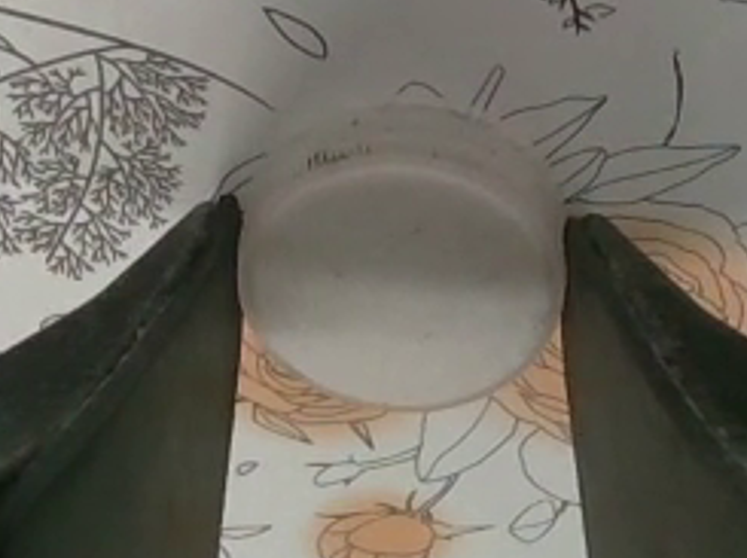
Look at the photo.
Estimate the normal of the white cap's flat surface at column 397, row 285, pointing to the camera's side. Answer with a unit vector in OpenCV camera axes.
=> x=-0.04, y=0.60, z=-0.80
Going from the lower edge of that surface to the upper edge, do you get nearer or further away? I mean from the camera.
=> Nearer
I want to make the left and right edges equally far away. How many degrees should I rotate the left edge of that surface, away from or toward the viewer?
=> Turn it 2 degrees toward the viewer
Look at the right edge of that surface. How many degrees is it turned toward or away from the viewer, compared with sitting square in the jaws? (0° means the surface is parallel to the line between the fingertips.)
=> 0 degrees
